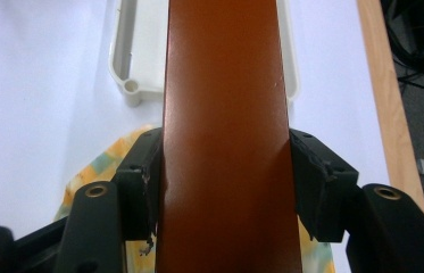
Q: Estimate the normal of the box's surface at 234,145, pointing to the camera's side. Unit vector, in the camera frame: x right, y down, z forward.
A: [0.08, -0.27, -0.96]
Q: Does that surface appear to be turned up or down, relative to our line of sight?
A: up
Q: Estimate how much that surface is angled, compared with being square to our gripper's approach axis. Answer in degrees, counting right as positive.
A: 2
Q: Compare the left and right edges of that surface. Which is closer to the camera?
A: left
